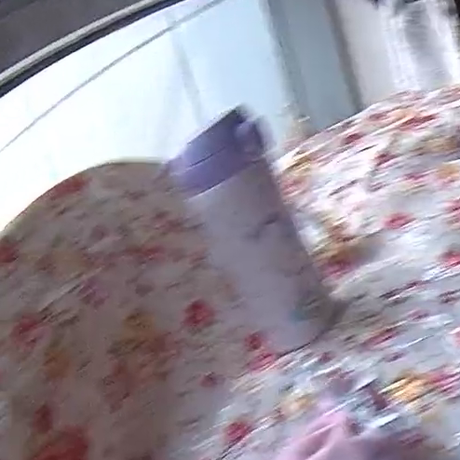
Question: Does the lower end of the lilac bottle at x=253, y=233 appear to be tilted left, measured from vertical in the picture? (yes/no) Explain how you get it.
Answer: Ends: lower x=305, y=343; upper x=208, y=123
Result: no

